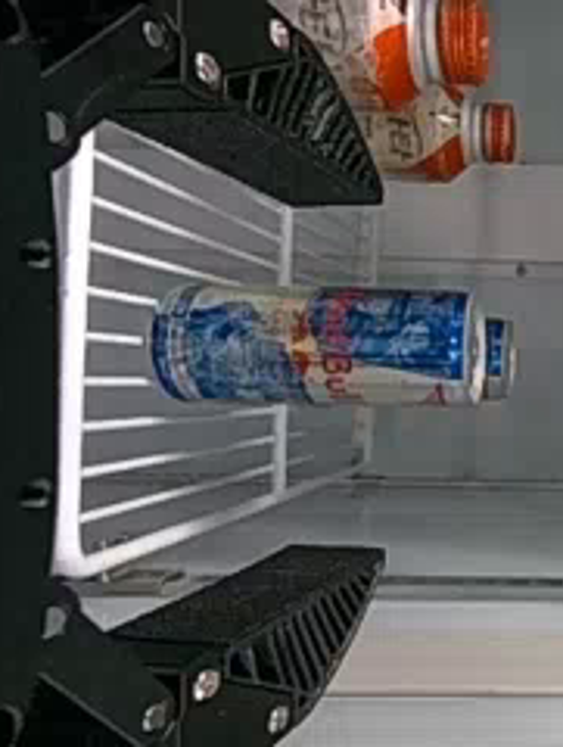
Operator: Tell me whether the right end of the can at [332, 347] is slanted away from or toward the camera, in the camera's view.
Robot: Toward the camera
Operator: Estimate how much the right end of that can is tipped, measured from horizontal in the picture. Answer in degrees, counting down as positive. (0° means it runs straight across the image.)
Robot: 2
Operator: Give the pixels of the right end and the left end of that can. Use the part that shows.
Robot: [484, 354] and [151, 339]
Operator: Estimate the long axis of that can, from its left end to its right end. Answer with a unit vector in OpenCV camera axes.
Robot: (0.91, 0.04, -0.41)
